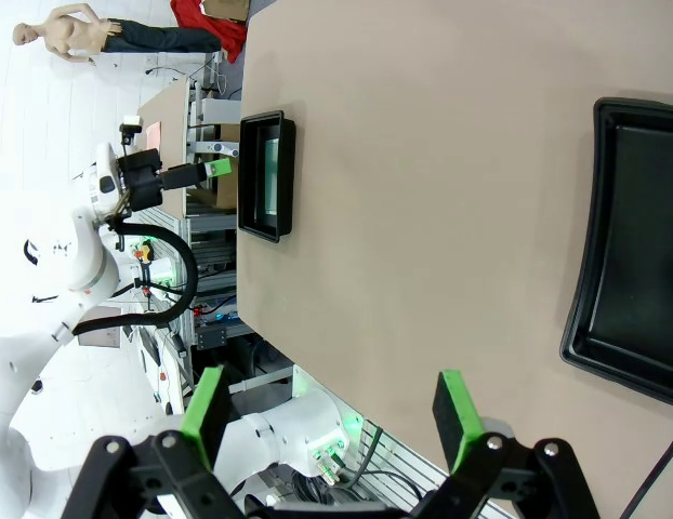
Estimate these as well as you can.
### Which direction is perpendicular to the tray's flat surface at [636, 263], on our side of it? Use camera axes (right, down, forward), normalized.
(-0.76, 0.10, -0.64)

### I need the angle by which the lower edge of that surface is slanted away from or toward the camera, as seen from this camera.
6° away.

